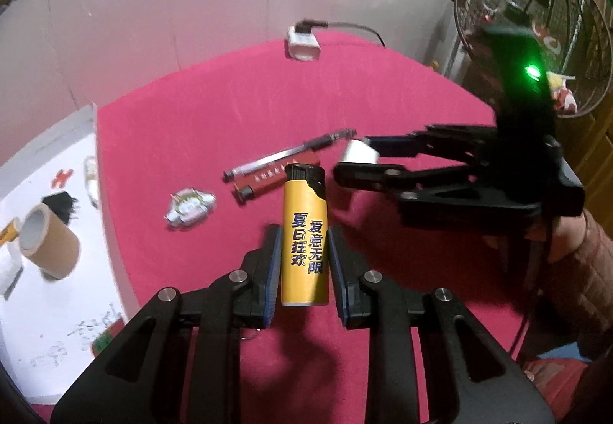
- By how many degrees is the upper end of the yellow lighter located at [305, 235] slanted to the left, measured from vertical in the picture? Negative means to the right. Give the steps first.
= Ends: upper [302, 163]; lower [307, 306]
Result: 2
